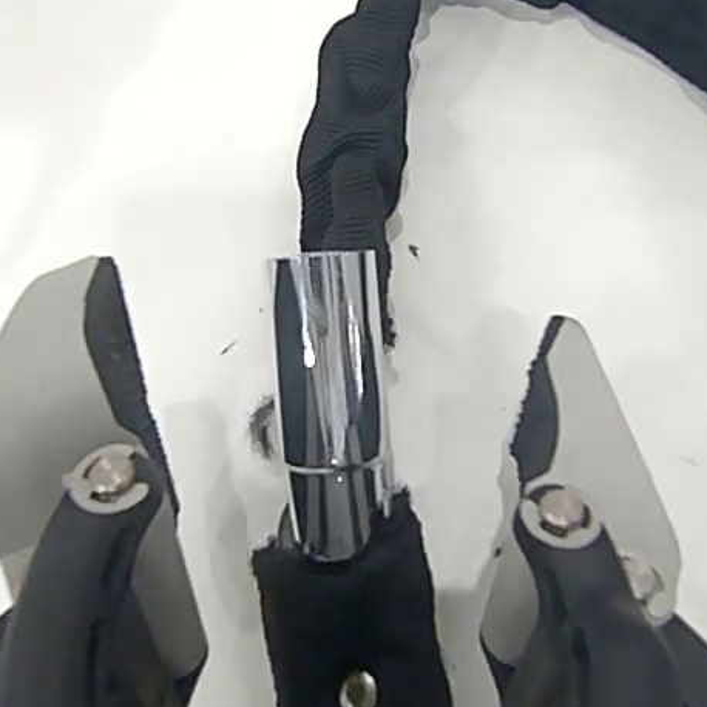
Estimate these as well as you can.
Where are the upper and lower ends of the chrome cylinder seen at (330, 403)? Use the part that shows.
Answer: (319, 251) and (342, 560)
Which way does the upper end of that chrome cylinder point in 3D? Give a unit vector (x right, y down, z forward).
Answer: x=-0.08, y=-0.99, z=0.08
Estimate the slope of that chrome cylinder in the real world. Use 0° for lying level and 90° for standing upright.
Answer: 20°
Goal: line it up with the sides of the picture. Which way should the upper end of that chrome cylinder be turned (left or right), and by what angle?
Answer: turn it right by 4°
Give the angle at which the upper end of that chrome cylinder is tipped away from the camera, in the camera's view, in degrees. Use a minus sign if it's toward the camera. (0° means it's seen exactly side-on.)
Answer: 1
